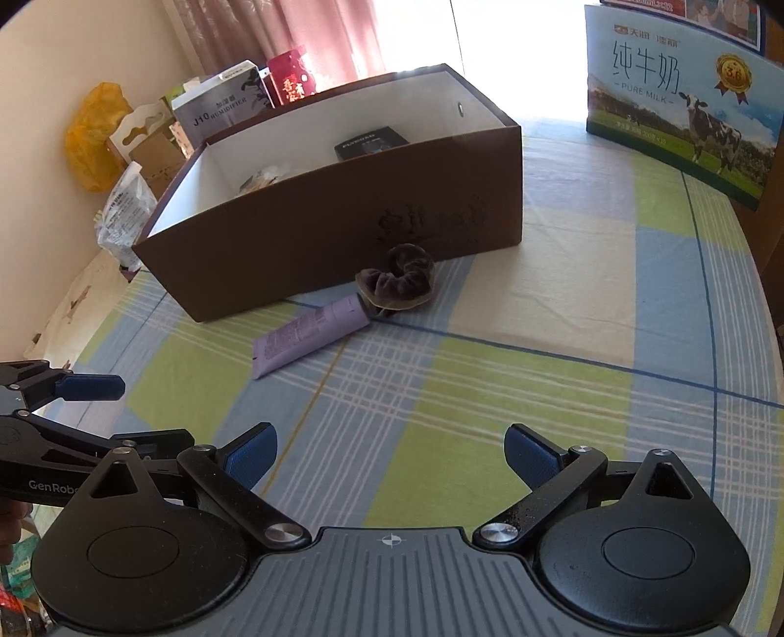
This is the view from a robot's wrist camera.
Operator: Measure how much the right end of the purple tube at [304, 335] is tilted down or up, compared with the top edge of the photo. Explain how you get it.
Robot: Ends: right [364, 306]; left [246, 365]
Result: up by 27 degrees
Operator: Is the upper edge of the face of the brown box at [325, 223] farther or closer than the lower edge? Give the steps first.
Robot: Normal (right, down, forward): (0.10, 0.78, -0.62)
Result: closer
